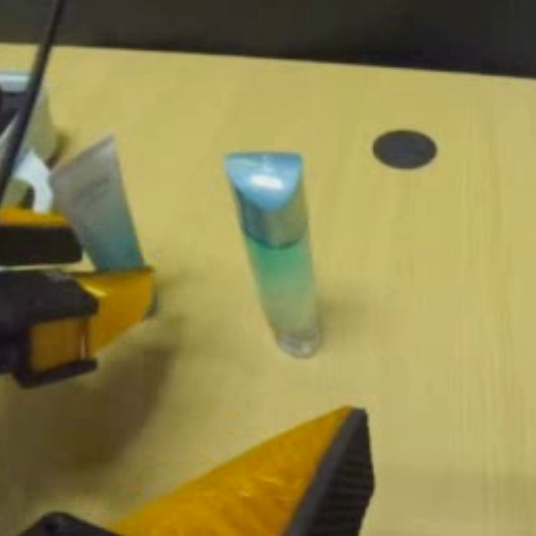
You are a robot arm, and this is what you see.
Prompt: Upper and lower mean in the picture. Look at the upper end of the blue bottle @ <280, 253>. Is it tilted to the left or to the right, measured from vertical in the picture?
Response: Left.

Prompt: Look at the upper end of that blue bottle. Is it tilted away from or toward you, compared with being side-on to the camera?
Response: Toward.

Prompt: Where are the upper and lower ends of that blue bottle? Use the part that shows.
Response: <264, 150> and <300, 355>

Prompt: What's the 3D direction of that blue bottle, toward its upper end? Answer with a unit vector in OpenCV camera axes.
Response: x=-0.11, y=-0.63, z=-0.77

